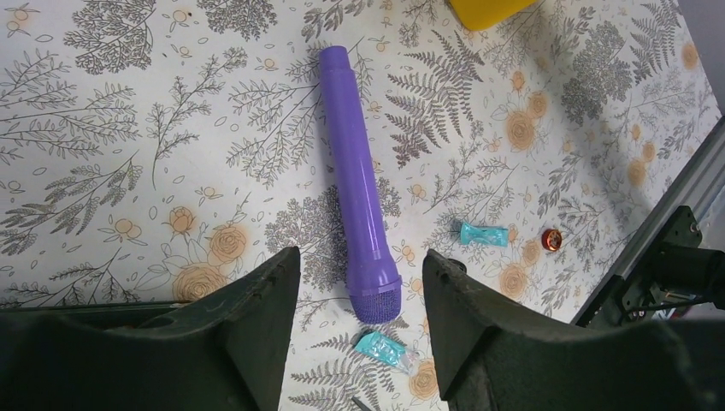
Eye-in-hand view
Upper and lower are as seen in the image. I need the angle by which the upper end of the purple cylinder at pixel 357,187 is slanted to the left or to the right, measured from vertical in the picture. 10° to the left.
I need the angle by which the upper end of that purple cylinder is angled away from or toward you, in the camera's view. 3° away from me.
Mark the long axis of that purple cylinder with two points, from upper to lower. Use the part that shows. 333,46 and 380,323
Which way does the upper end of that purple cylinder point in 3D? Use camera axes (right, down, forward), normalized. [-0.17, -0.99, -0.01]
